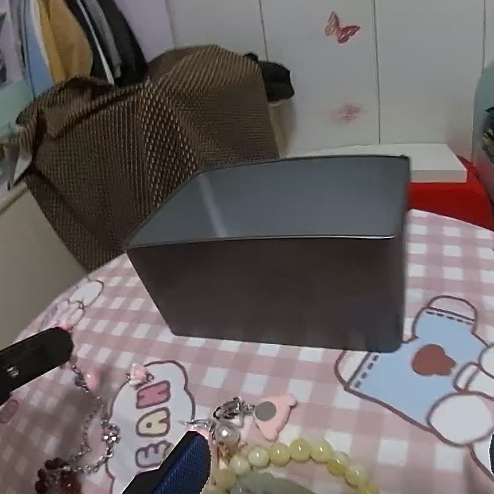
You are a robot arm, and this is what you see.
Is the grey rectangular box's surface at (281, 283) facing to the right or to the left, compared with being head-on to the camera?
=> To the left.
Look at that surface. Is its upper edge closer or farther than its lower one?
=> Closer.
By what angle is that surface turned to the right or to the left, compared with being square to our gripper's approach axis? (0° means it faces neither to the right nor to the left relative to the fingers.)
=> 12° to the left.
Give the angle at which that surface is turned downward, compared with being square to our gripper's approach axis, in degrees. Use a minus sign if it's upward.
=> 35
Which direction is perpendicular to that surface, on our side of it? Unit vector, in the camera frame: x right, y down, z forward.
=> (-0.36, 0.58, -0.73)
